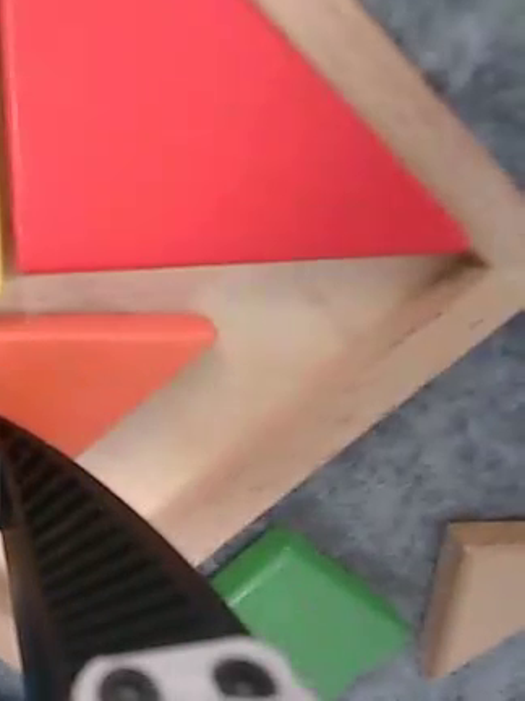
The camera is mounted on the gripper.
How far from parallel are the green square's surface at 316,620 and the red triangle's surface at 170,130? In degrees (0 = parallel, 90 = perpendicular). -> 2°.
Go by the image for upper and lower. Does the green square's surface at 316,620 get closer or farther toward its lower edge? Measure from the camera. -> Farther.
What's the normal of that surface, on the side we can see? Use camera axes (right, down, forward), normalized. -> [0.27, 0.42, -0.87]
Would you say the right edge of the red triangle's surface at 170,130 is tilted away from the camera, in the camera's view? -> Yes.
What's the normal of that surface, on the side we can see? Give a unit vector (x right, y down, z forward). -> [0.30, 0.40, -0.87]
